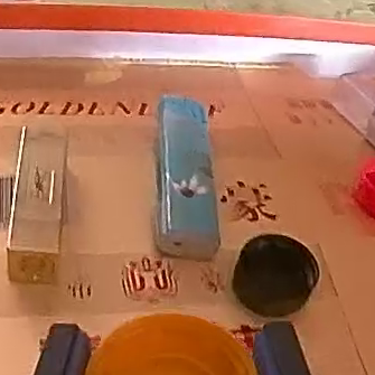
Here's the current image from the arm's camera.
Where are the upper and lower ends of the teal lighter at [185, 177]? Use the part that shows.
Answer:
[182, 94] and [189, 261]
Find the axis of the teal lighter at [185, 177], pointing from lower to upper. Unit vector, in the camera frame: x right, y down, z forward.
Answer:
[-0.03, -0.72, 0.69]
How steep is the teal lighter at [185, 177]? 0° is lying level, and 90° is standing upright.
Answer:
3°
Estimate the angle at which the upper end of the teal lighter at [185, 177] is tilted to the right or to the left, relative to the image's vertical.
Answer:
To the left by 2°
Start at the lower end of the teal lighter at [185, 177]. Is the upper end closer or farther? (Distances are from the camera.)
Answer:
Farther
